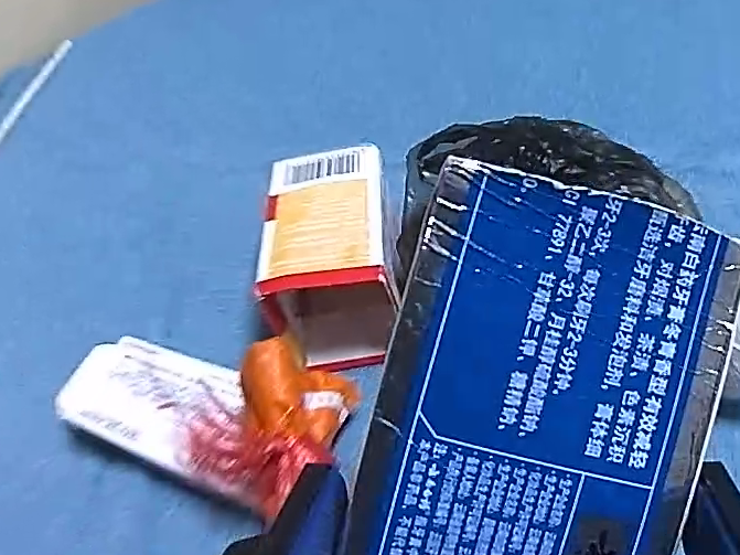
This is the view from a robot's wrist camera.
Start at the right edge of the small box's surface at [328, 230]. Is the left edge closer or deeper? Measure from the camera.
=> Deeper
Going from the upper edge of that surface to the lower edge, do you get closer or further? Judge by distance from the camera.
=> Closer
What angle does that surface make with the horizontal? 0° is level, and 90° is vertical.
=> 1 deg
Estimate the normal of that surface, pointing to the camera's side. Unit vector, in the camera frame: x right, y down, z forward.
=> [-0.20, -0.66, -0.72]
